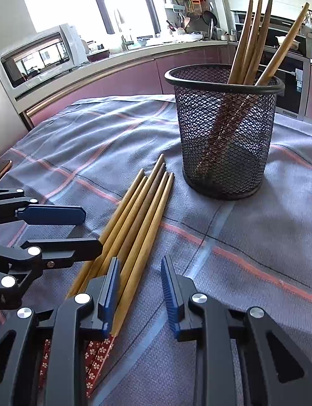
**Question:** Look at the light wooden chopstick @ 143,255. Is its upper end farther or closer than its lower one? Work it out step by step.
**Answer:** Ends: upper 173,173; lower 112,335
Axis, lower to upper (right, down, forward): x=0.29, y=-0.76, z=0.58
Result: farther

